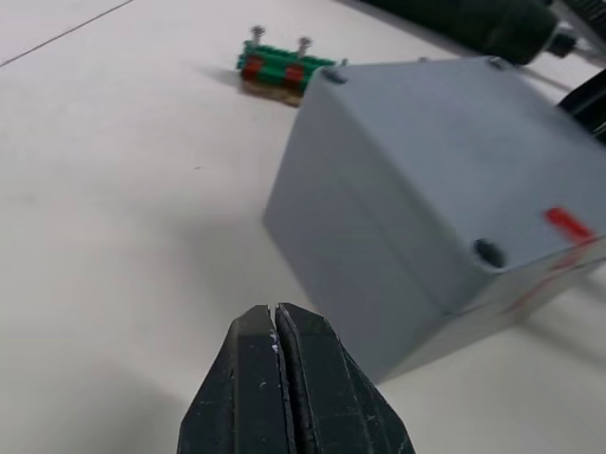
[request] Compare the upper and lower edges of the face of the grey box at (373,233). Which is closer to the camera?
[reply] upper
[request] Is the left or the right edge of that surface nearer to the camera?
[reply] right
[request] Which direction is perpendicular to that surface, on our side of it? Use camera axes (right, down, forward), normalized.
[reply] [-0.79, 0.14, -0.60]
